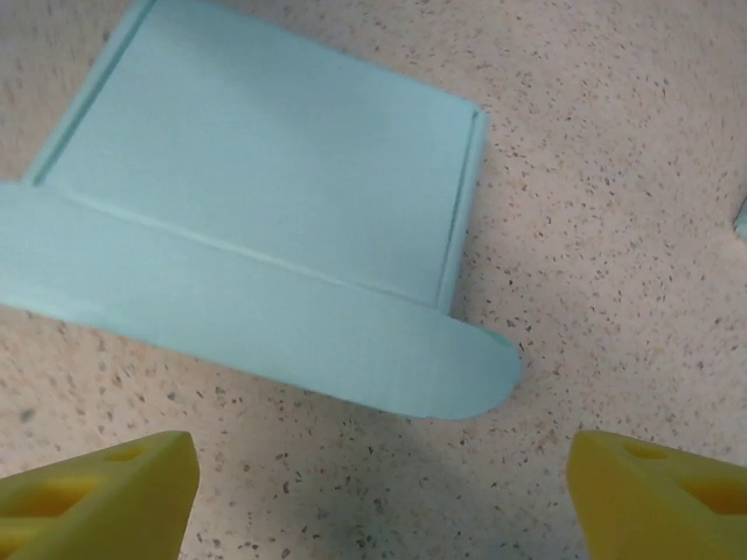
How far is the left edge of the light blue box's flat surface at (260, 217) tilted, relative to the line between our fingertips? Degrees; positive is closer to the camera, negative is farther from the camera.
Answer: 14
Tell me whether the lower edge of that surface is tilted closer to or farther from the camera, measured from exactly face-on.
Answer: closer
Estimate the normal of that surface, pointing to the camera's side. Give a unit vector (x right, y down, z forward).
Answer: (0.23, -0.35, -0.91)
